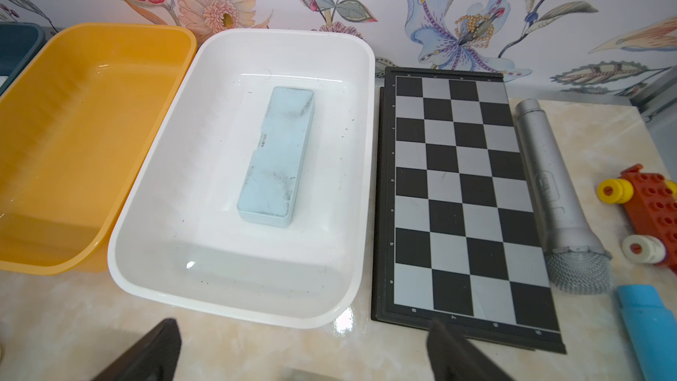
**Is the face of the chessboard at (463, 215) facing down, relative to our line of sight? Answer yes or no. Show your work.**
Normal (right, down, forward): x=0.04, y=-0.45, z=-0.89
Result: no

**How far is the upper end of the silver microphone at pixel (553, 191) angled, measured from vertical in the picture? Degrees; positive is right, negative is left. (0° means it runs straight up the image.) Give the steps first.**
Ends: upper (525, 100); lower (585, 294)
Result: -17

